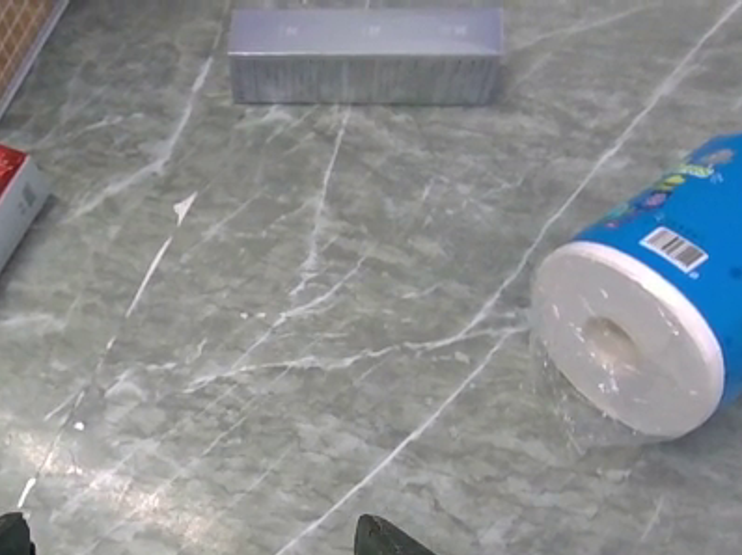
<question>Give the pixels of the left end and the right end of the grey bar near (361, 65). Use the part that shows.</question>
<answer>(228, 67) and (501, 63)</answer>
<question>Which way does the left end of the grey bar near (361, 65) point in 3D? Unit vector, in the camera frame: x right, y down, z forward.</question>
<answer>(-1.00, -0.05, -0.03)</answer>
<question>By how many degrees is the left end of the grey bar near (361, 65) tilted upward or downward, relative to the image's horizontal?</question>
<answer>1 degree down</answer>
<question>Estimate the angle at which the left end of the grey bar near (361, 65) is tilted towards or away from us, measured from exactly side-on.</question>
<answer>0 degrees</answer>
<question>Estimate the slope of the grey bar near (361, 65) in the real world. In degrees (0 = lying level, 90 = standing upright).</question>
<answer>1 degree</answer>
